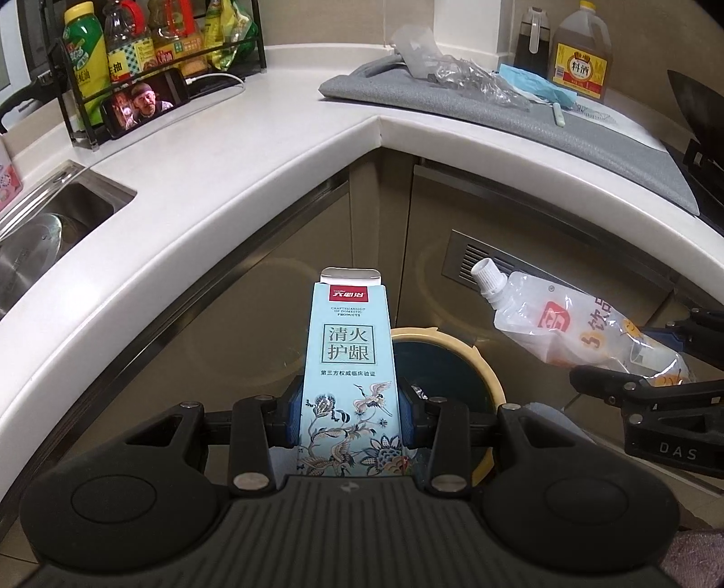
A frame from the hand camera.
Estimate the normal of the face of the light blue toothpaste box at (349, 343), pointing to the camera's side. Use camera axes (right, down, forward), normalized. [0.06, -0.76, -0.65]
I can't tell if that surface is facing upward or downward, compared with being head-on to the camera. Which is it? upward
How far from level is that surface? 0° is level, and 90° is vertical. 9°
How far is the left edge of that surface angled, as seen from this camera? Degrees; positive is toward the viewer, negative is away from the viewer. 3
